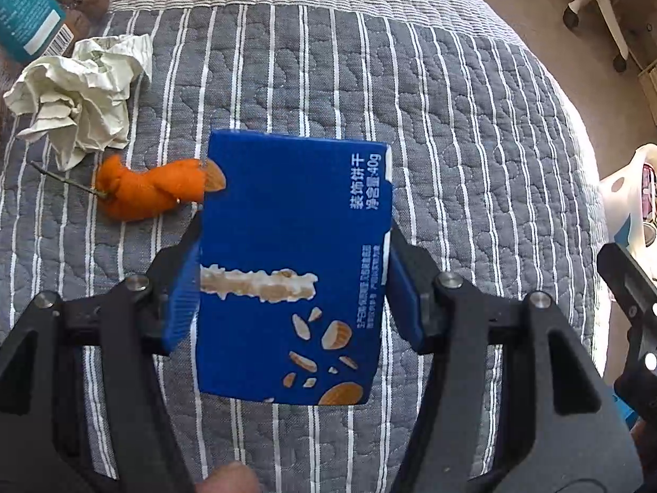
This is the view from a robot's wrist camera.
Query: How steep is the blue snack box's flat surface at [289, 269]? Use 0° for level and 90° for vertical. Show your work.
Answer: Normal (right, down, forward): [0.07, 0.15, -0.99]
Up: [0.20, -0.05, -0.98]
Result: 14°
